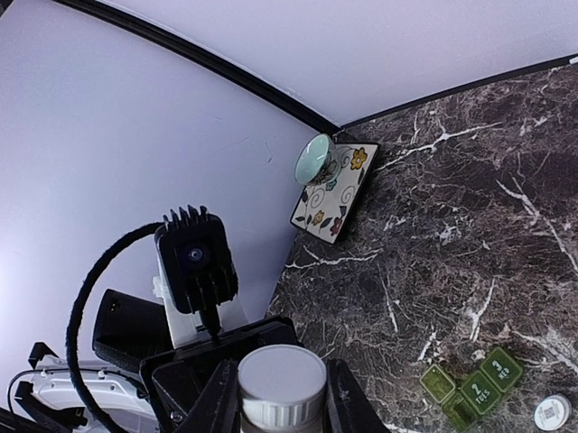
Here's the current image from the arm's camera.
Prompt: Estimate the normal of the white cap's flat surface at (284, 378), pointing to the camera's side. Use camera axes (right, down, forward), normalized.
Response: x=0.00, y=-0.97, z=-0.26

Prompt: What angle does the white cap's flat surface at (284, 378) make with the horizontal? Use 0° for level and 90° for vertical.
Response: 61°

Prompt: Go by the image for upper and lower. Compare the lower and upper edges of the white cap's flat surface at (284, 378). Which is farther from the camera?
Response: Upper

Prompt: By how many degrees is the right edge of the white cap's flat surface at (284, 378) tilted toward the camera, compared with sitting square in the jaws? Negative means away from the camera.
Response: 0

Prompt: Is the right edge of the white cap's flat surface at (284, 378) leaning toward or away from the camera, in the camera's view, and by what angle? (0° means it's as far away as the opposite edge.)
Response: 0°

